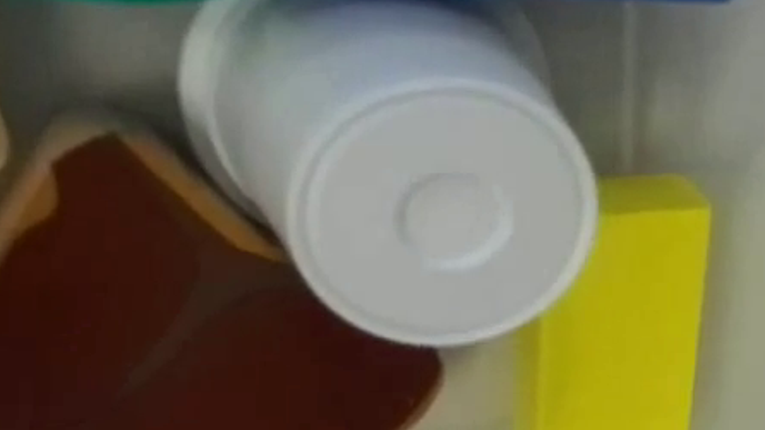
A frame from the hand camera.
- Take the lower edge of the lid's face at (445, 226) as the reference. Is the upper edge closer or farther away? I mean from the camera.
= closer
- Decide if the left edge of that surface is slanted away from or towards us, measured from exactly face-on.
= towards us
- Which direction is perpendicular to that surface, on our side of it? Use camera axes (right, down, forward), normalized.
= x=0.28, y=0.34, z=-0.90
